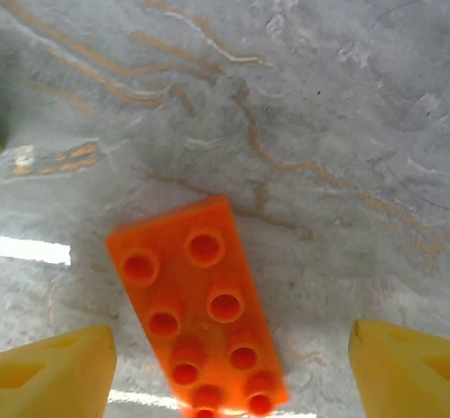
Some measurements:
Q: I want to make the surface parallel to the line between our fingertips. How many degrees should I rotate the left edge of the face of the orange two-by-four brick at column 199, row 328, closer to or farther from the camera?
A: turn it farther from the camera by 3°
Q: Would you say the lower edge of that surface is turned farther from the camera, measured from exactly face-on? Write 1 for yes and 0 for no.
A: 1
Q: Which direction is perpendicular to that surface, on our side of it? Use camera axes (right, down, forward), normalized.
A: (0.05, 0.31, -0.95)
